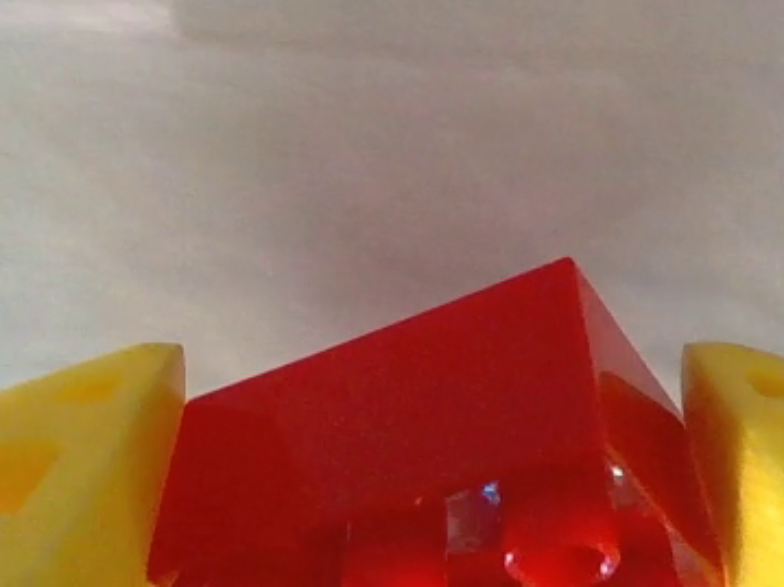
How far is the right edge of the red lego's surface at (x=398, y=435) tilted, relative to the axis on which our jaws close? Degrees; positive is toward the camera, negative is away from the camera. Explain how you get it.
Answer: Normal (right, down, forward): (-0.40, -0.67, -0.62)
Line between the fingertips: (1.00, -0.01, -0.05)
Result: 22
